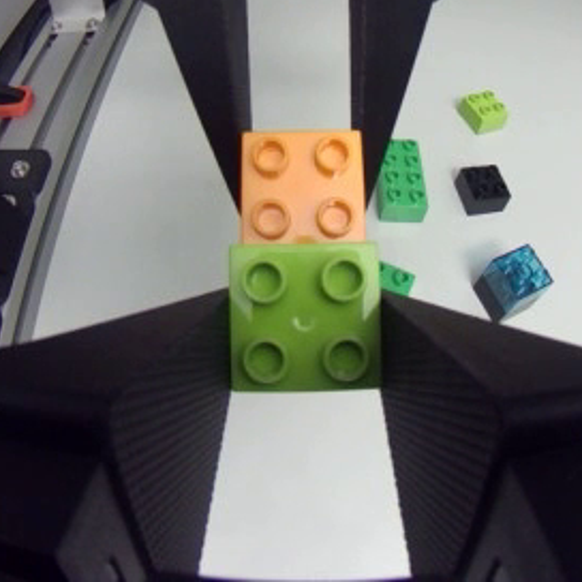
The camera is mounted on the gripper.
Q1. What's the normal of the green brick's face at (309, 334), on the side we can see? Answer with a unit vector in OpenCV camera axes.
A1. [-0.04, 0.05, -1.00]

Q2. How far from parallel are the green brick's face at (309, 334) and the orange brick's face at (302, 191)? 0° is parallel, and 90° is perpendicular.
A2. 5 degrees

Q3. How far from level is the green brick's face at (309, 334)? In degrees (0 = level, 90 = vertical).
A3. 29 degrees

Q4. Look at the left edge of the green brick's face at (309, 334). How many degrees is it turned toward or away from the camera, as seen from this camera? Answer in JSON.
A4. {"direction": "none", "degrees": 0}

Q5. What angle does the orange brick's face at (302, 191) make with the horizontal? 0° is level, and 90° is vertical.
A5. 24 degrees

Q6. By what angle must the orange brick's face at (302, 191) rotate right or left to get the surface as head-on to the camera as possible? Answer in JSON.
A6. {"turn": "left", "degrees": 2}

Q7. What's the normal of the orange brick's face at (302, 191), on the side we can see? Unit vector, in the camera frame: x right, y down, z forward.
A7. [0.01, -0.03, -1.00]

